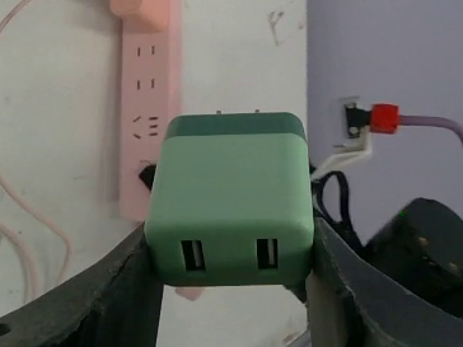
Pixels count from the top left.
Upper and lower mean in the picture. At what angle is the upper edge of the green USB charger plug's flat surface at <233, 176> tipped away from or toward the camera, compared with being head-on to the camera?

away by 46 degrees

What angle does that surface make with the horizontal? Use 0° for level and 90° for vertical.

73 degrees

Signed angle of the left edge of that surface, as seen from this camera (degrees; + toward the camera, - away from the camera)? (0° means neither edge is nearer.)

-6

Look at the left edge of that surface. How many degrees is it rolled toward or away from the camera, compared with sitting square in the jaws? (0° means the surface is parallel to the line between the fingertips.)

away by 3 degrees

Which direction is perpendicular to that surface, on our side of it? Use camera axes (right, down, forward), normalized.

(-0.08, -0.72, -0.69)

